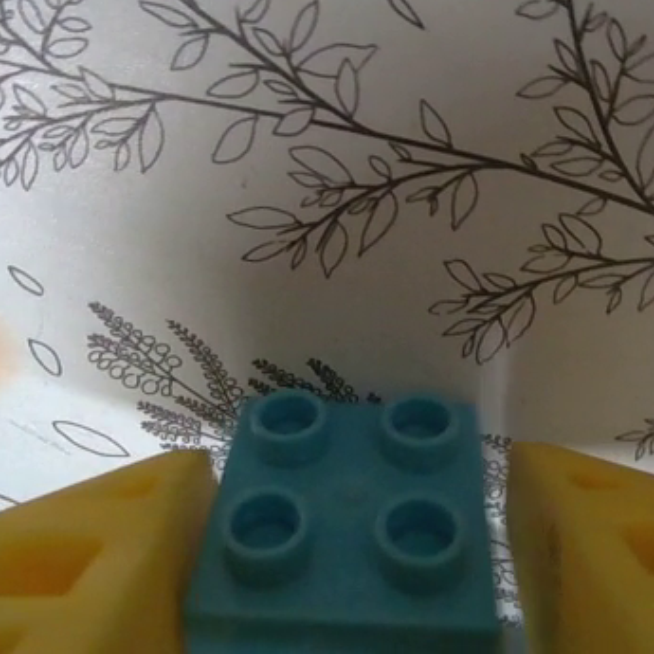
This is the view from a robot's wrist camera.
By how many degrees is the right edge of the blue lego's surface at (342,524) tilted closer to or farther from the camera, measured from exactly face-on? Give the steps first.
Normal (right, down, forward): [-0.02, -0.79, -0.62]
Result: Closer by 1 degree.
